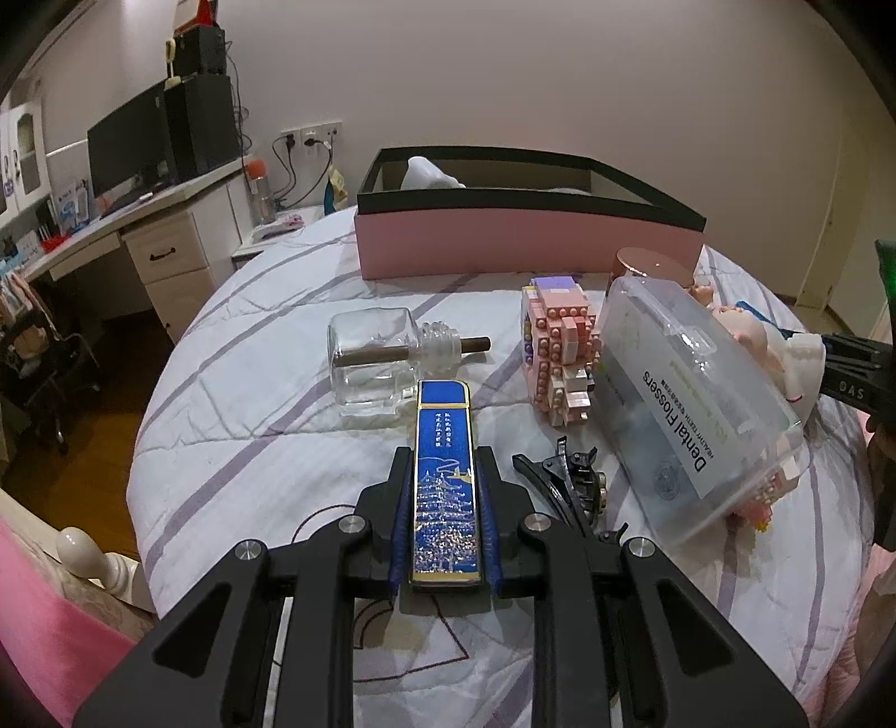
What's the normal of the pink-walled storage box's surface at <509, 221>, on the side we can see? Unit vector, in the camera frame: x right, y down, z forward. (0.11, 0.63, -0.76)
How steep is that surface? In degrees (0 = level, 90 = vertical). 87°
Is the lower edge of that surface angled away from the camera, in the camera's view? Yes
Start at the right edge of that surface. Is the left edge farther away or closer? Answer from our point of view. Closer
